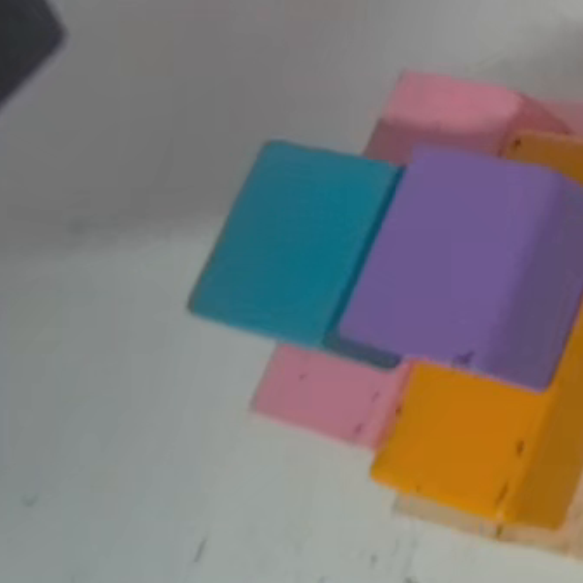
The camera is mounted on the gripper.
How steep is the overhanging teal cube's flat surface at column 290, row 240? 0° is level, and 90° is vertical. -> 3°
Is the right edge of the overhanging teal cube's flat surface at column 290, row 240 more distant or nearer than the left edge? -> Nearer
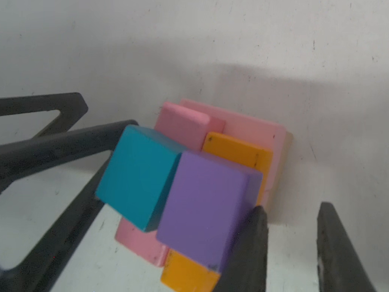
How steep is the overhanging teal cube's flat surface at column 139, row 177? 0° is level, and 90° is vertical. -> 2°
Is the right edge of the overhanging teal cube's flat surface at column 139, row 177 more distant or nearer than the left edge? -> Nearer
